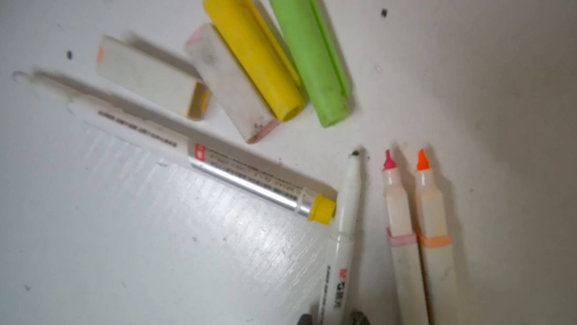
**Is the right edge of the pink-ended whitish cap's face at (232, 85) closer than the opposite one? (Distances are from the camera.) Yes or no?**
yes

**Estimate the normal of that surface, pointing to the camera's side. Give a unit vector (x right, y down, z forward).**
x=-0.27, y=0.01, z=-0.96

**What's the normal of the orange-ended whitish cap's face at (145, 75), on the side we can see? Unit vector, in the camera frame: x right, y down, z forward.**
x=-0.25, y=0.01, z=-0.97

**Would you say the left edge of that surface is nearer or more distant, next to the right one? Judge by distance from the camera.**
more distant

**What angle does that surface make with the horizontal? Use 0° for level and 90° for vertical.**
1 degree

